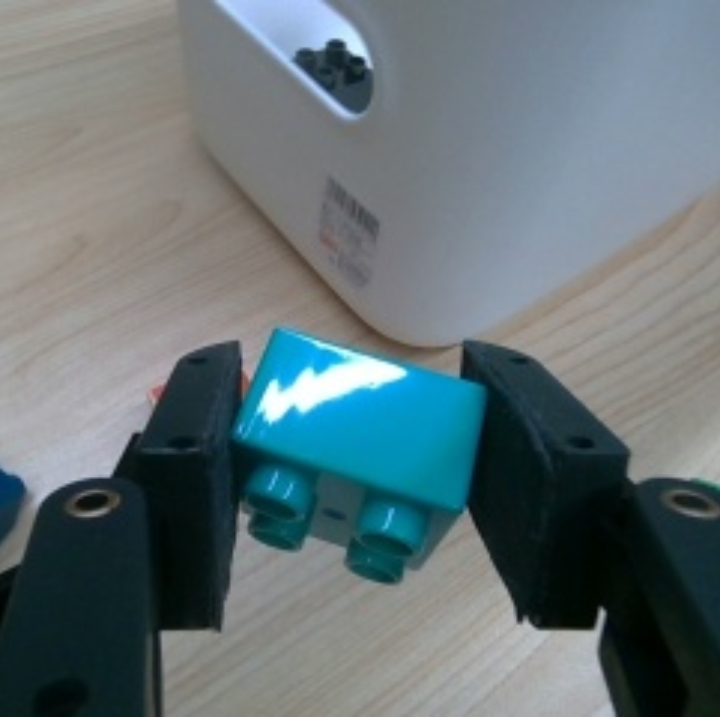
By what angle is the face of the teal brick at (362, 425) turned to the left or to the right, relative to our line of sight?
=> 10 degrees to the right
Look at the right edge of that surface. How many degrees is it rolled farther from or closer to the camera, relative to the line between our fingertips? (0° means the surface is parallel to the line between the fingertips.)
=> 4 degrees farther from the camera
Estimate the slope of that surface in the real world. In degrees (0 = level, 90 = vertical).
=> 5 degrees
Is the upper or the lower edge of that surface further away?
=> the upper edge
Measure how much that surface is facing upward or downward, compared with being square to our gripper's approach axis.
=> 44 degrees upward
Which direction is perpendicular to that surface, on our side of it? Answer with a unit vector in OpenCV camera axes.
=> (0.16, -0.44, -0.88)
